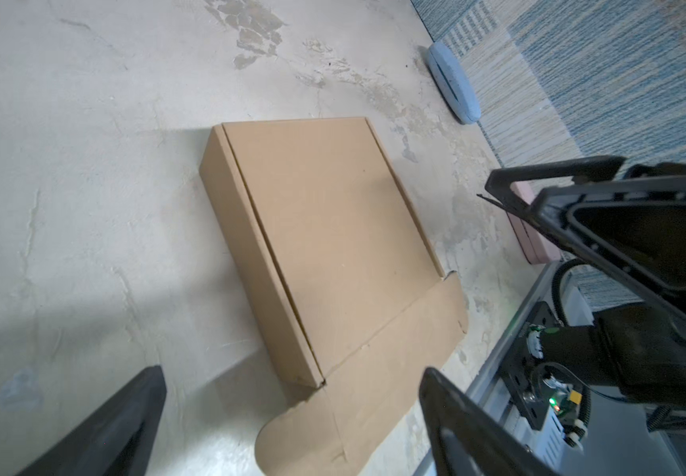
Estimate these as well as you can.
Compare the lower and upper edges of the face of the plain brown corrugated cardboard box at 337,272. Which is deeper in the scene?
the upper edge
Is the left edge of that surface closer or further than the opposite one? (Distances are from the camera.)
closer
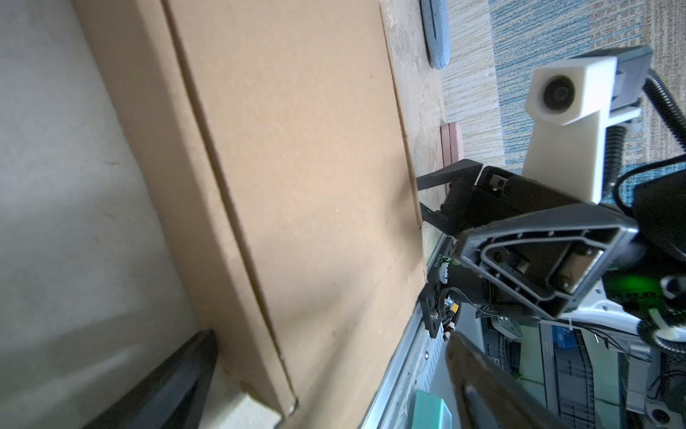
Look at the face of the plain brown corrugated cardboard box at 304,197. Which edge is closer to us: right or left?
the left edge
